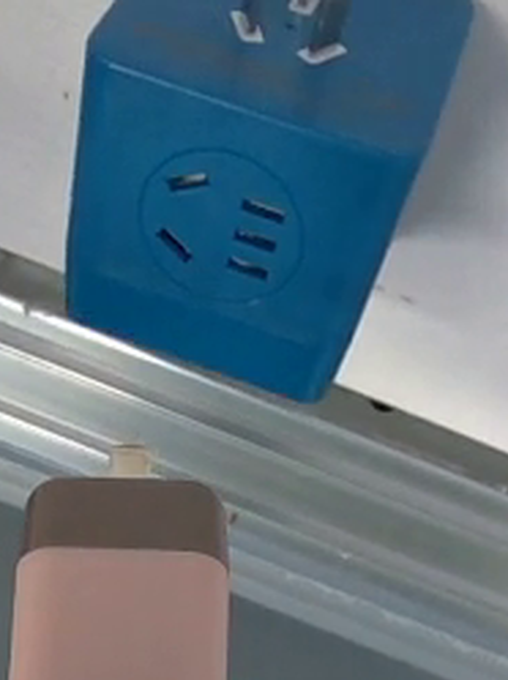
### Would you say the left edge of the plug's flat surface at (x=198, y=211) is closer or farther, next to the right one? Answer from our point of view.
Farther.

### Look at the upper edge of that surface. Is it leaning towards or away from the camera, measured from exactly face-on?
Towards.

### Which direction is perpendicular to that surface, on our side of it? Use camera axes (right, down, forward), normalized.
[-0.24, 0.61, -0.75]

